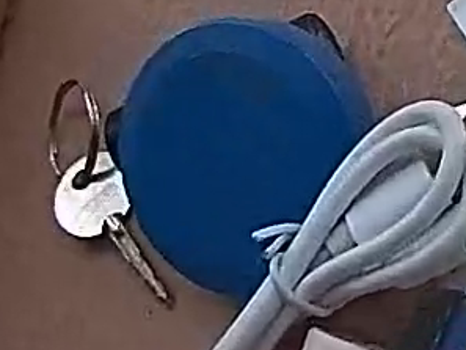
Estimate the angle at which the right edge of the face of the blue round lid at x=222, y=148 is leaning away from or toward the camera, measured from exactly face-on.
29 degrees toward
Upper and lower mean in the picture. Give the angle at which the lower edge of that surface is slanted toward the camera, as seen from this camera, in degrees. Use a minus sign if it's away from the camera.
-8
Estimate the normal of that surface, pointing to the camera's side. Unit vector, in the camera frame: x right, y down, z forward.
[-0.47, 0.14, -0.87]
